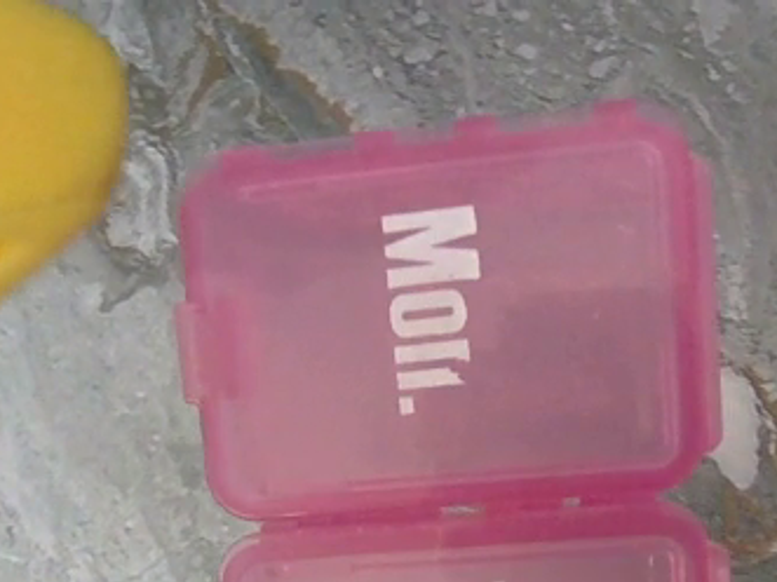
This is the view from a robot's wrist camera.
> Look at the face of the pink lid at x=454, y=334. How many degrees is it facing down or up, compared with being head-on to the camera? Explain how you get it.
Normal (right, down, forward): [-0.24, -0.13, -0.96]
Result: Up by 5°.
